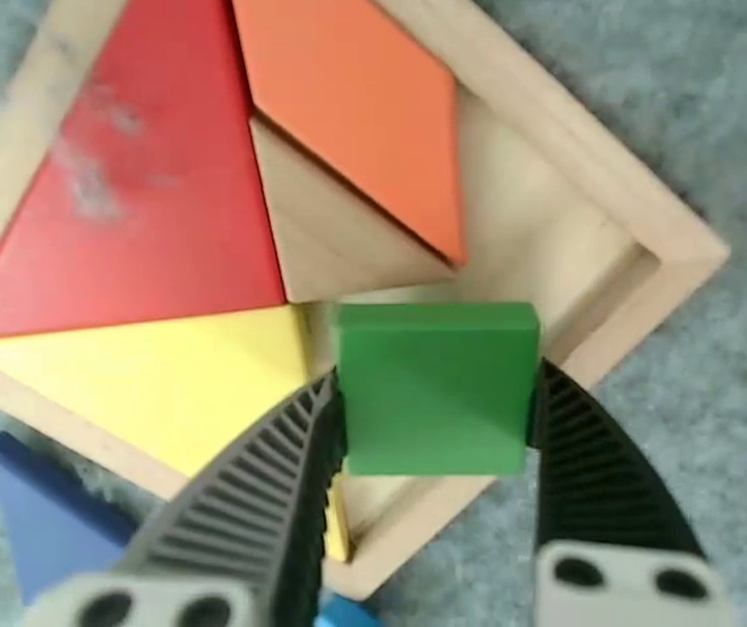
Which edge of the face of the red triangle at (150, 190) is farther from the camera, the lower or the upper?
Lower
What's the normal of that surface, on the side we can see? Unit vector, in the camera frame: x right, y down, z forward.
x=-0.07, y=0.39, z=-0.92
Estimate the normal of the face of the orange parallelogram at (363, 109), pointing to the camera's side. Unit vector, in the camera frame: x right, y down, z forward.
x=-0.06, y=0.40, z=-0.92
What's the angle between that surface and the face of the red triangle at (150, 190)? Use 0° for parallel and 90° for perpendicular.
1 deg
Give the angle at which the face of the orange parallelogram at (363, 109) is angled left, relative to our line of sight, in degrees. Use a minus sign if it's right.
4
